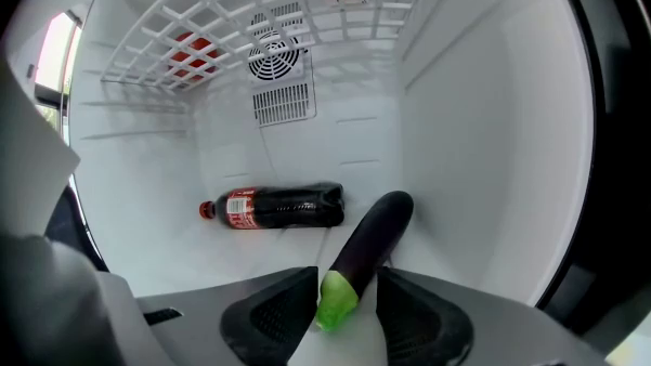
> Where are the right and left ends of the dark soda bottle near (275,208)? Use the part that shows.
(343,204) and (199,209)
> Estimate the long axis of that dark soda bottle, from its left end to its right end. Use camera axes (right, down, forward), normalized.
[0.98, -0.06, -0.16]
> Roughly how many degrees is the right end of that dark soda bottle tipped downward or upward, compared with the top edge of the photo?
Upward by 2 degrees.
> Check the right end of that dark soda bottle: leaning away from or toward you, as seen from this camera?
Toward me.
